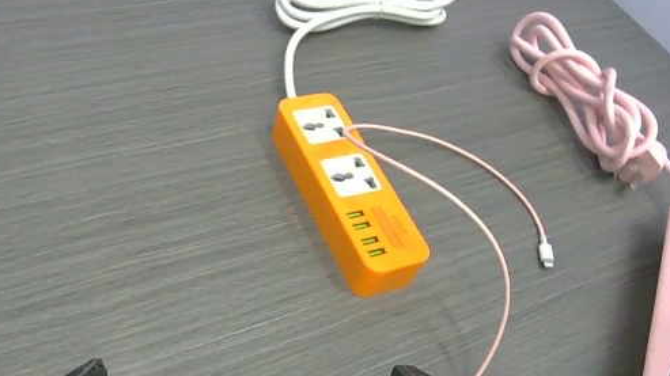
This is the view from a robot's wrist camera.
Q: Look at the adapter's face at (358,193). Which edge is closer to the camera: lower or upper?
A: Lower
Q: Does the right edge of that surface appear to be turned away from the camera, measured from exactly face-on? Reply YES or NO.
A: YES
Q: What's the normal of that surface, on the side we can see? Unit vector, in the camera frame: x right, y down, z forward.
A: (0.25, -0.66, -0.71)
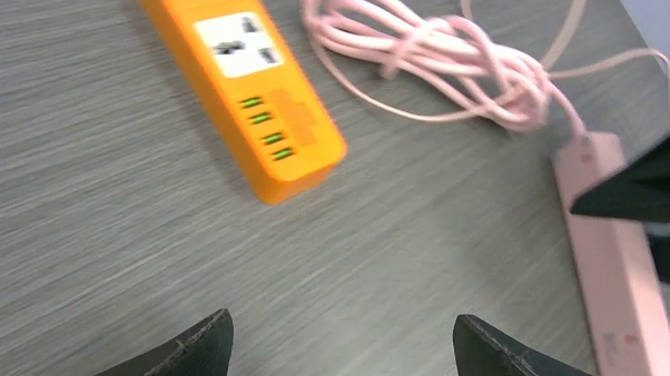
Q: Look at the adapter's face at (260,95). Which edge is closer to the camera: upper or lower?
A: Lower
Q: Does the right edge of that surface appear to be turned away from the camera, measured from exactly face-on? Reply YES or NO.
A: YES
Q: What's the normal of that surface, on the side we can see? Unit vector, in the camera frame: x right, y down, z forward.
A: (0.37, -0.39, -0.84)
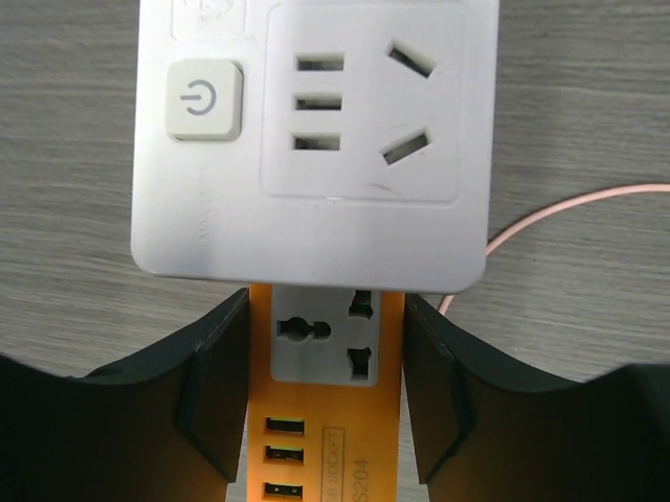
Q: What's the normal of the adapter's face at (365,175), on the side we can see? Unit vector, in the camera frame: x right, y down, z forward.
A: (-0.12, 0.05, -0.99)
